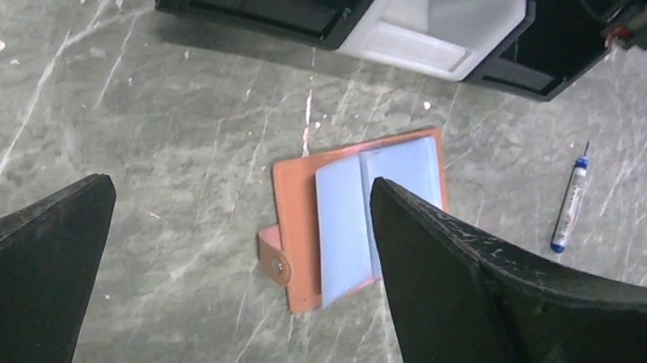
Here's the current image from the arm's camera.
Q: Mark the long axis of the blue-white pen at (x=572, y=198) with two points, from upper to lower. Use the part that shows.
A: (x=588, y=142) and (x=557, y=253)
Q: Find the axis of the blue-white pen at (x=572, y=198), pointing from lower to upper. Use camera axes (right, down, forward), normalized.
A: x=0.39, y=-0.89, z=0.22
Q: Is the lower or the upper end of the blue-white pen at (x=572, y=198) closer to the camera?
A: lower
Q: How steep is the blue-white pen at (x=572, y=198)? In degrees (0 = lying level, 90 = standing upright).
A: 1°
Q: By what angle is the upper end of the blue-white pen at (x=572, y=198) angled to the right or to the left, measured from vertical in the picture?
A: 15° right
